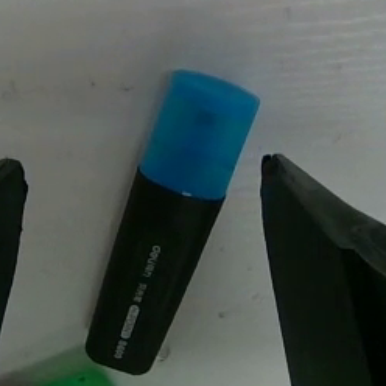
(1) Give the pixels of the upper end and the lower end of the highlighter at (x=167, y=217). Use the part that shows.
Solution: (x=218, y=78) and (x=112, y=368)
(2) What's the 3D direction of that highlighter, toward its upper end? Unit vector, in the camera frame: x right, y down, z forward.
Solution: x=0.32, y=-0.82, z=-0.48
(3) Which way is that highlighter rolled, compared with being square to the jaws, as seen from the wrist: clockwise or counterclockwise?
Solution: CW.
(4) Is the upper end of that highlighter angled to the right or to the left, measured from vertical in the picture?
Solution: Right.
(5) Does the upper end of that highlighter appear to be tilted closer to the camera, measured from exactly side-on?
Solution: Yes.
